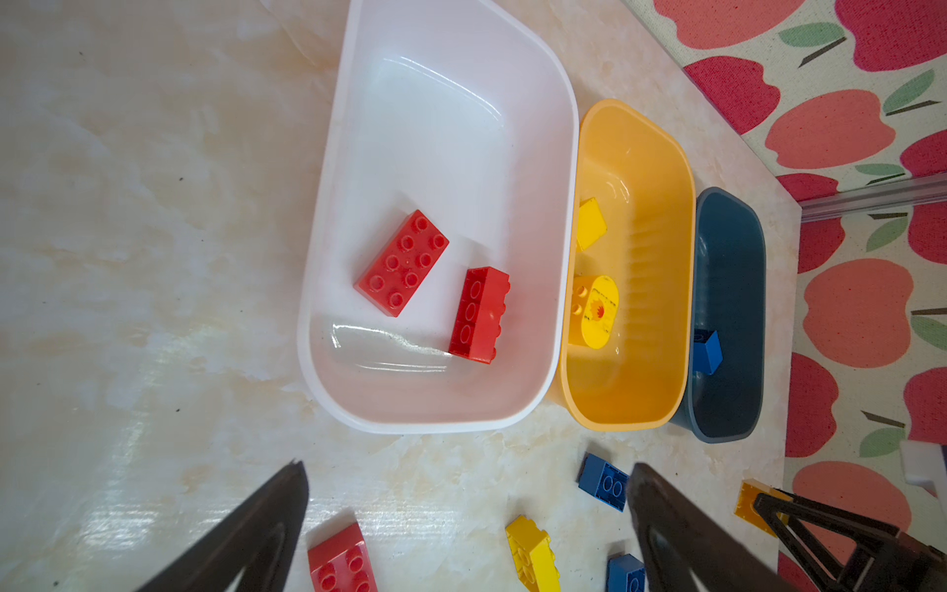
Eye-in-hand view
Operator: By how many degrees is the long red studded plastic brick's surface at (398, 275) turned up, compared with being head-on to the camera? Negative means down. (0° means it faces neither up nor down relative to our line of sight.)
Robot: 5
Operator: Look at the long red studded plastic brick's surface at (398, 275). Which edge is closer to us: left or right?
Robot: the left edge
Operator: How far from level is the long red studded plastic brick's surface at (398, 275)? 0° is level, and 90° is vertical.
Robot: 1 degree
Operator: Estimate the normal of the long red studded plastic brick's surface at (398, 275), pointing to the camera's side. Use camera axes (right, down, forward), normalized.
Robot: (0.50, -0.03, -0.86)
